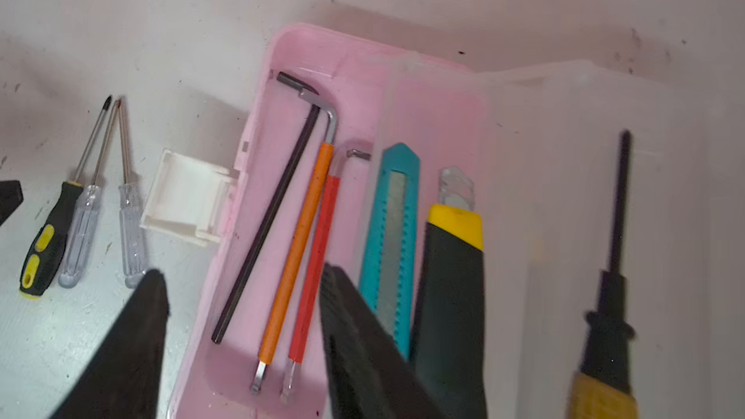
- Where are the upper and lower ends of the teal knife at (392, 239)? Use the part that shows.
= (398, 142) and (385, 351)
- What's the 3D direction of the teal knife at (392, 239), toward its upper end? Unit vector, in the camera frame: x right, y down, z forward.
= [0.13, -0.99, 0.04]
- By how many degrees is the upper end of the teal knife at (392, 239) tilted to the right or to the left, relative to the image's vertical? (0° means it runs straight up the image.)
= to the right by 4 deg
